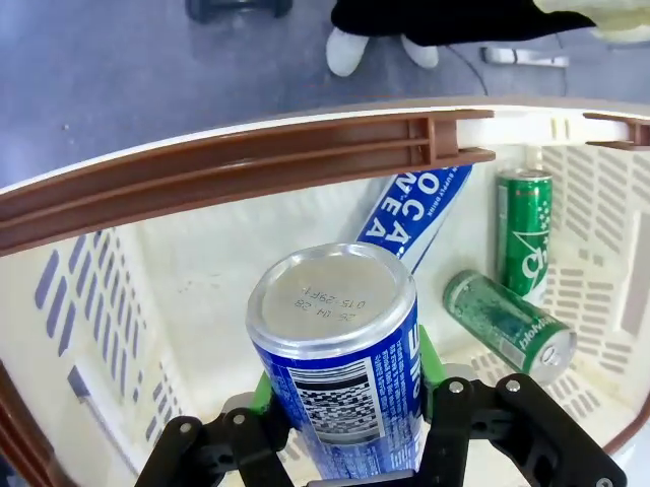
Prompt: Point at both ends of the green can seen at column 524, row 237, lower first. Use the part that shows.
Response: column 521, row 304 and column 522, row 169

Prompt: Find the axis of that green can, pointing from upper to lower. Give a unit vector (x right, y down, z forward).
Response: x=0.15, y=0.95, z=0.27

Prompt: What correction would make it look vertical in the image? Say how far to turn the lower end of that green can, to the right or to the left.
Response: 0°

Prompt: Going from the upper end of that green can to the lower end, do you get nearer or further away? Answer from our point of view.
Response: further away

